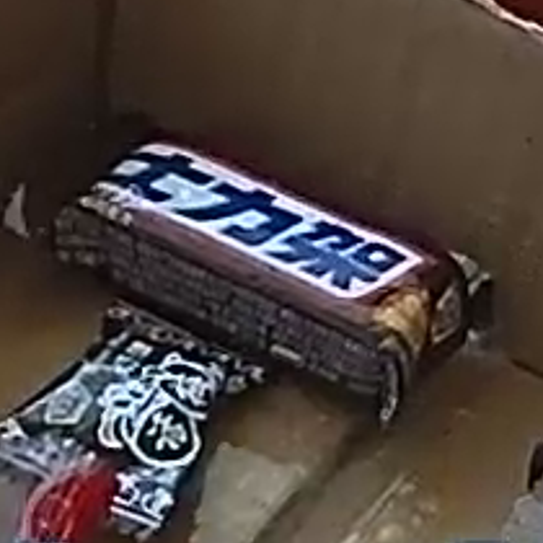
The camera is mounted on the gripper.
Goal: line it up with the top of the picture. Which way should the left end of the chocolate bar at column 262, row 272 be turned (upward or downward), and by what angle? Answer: turn it 25° down
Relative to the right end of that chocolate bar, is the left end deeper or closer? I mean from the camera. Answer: deeper
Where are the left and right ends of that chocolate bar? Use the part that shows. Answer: column 70, row 183 and column 455, row 361
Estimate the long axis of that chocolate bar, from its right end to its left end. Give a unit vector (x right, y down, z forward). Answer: [-0.86, -0.40, 0.31]
